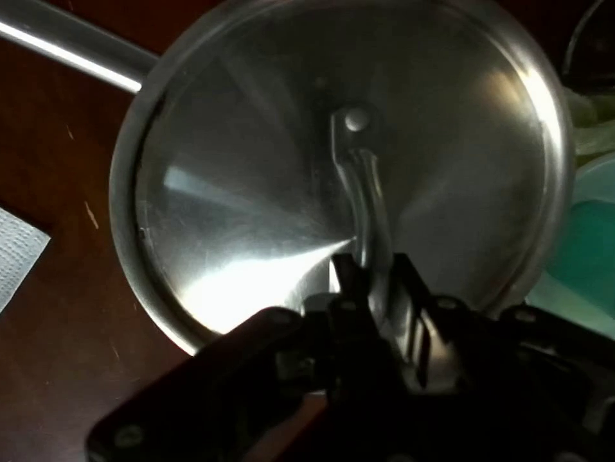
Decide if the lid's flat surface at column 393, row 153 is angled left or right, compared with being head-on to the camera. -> right
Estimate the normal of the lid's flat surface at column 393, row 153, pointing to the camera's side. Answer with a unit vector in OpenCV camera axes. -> x=0.10, y=0.25, z=-0.96
